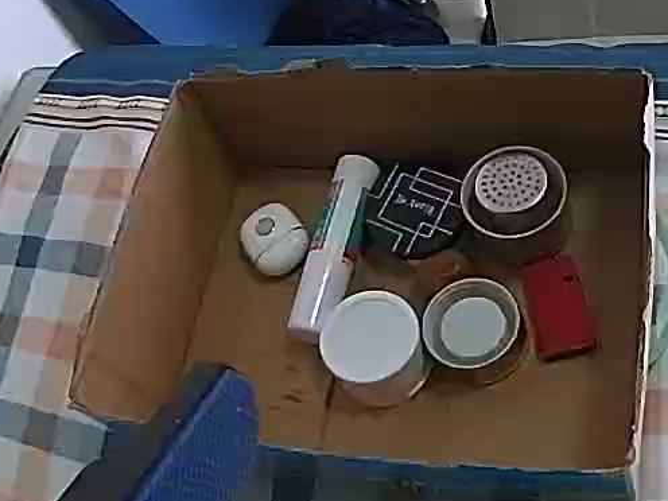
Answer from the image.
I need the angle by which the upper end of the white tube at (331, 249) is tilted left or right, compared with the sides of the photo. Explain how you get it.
Ends: upper (359, 154); lower (306, 343)
Result: Right by 16°.
